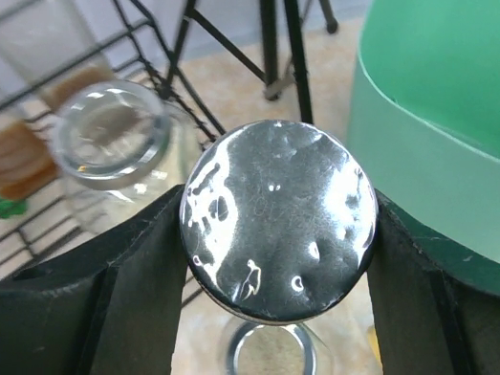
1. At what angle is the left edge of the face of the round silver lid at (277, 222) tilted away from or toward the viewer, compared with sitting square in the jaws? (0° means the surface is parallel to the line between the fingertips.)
Toward the viewer by 2 deg
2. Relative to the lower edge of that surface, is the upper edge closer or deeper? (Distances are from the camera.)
Deeper
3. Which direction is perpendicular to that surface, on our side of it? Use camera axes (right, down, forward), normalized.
(-0.02, -0.25, -0.97)
